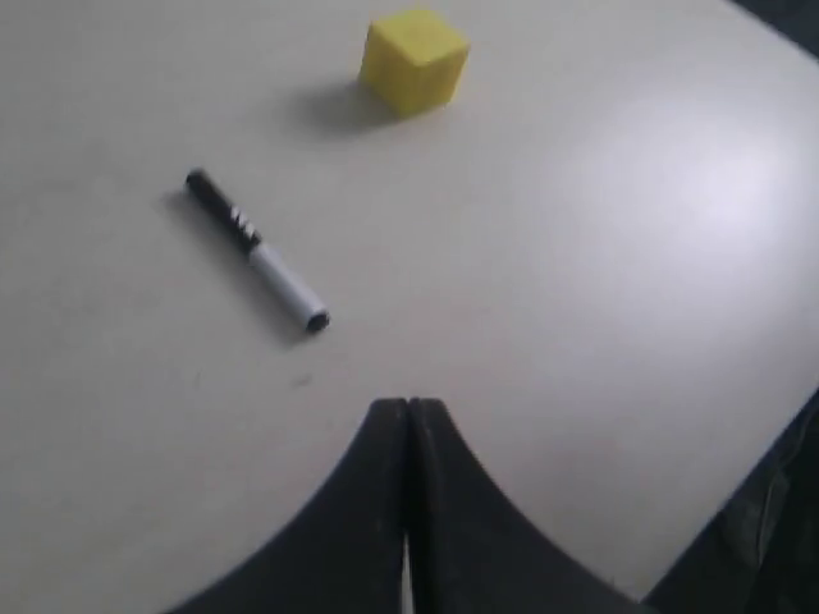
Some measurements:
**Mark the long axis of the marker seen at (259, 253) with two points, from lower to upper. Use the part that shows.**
(324, 328) and (189, 172)

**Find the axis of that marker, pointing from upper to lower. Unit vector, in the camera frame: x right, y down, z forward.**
x=0.65, y=0.70, z=-0.29

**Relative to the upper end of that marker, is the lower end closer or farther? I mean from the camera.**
Closer

